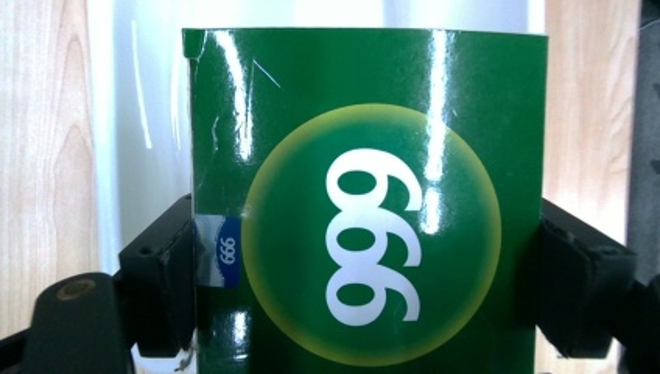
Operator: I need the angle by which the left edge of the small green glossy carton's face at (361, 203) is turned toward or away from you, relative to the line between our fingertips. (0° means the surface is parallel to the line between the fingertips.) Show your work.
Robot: Normal (right, down, forward): (0.00, 0.09, -1.00)
Line between the fingertips: (1.00, 0.01, 0.01)
Result: 0°.
